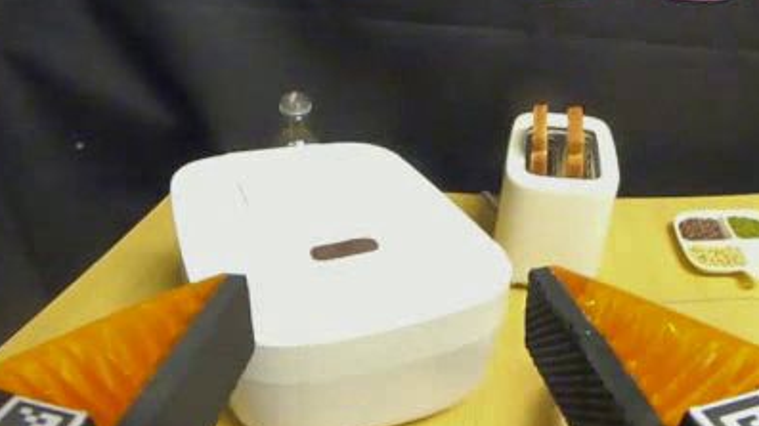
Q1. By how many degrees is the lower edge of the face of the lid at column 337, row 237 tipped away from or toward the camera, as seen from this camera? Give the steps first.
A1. Normal (right, down, forward): (0.00, -0.84, -0.54)
Result: 55° toward

